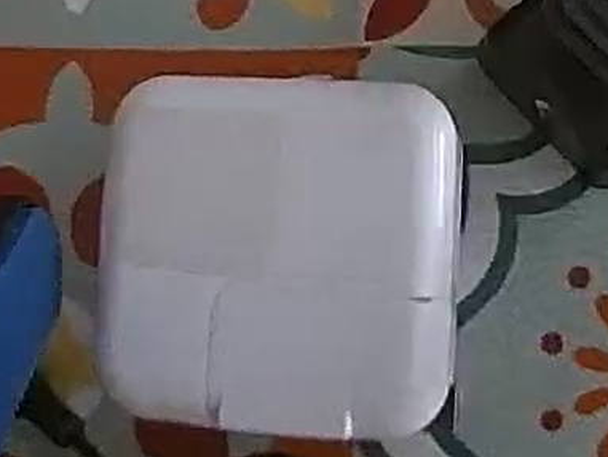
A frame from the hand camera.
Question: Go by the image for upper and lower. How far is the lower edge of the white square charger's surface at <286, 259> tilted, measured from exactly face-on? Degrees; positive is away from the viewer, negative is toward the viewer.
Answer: -3

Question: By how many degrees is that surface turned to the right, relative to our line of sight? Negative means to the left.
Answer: -10

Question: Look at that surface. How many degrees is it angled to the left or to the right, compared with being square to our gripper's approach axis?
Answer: 8° left

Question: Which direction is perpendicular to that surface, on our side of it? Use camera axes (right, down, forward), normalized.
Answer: (-0.16, -0.08, -0.98)

